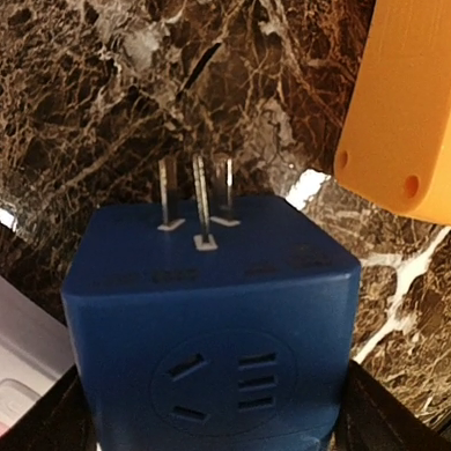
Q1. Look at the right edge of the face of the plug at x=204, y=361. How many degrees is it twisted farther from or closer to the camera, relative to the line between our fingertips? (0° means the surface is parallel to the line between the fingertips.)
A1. Farther by 7°

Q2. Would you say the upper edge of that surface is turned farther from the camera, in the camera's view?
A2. No

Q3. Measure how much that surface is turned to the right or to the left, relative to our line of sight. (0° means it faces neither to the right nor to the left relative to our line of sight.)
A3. Right by 7°

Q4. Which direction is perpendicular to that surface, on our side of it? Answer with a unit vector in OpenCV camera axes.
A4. [0.15, 0.30, -0.94]

